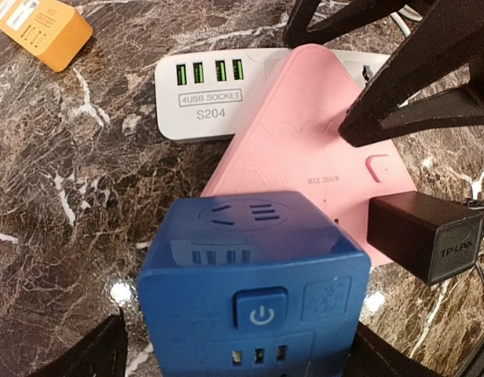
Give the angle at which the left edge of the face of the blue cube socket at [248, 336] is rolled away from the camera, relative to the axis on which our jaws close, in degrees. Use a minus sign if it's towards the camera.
-3

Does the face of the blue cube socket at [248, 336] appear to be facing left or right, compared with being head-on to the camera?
Right.

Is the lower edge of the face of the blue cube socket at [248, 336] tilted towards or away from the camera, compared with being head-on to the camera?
Away from the camera.

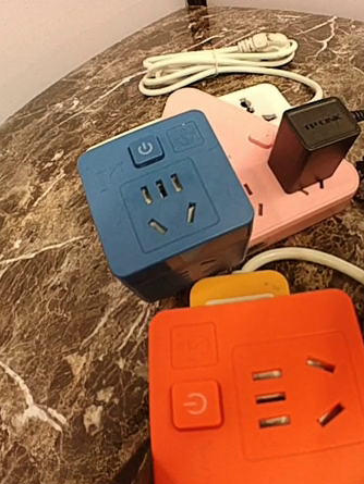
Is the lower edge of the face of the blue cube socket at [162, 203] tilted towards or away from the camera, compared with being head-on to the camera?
Towards the camera.

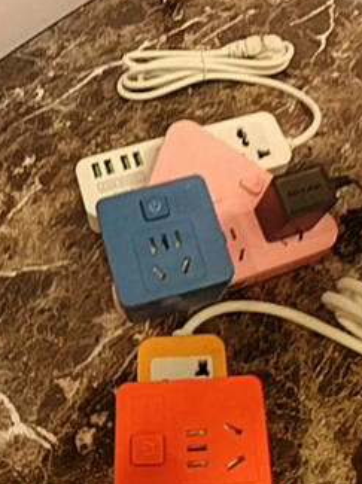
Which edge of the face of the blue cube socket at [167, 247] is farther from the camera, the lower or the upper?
The upper edge.

